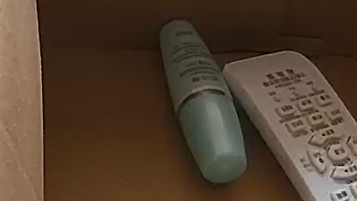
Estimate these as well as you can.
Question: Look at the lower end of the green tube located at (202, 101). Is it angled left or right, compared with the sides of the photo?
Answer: right

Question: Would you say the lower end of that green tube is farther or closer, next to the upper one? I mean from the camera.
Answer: closer

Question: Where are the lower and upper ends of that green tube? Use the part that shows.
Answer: (227, 182) and (173, 20)

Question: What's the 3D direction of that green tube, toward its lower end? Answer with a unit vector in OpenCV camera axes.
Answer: x=0.22, y=0.75, z=-0.63

